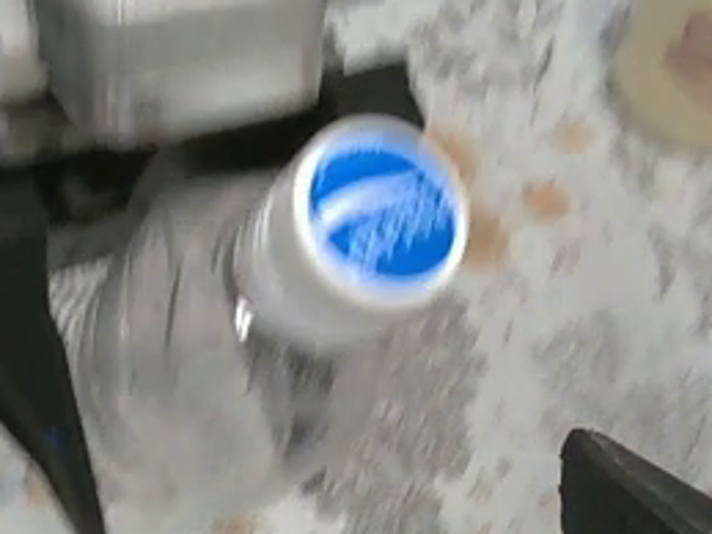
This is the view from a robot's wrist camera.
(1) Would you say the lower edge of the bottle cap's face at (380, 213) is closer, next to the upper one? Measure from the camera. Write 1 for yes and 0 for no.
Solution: 1
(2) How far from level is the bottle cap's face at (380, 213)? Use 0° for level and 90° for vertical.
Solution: 13°
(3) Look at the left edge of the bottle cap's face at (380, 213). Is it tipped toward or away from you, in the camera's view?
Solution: Toward me
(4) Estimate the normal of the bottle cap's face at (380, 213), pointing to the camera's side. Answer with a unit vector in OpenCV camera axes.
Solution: x=0.26, y=-0.24, z=-0.94
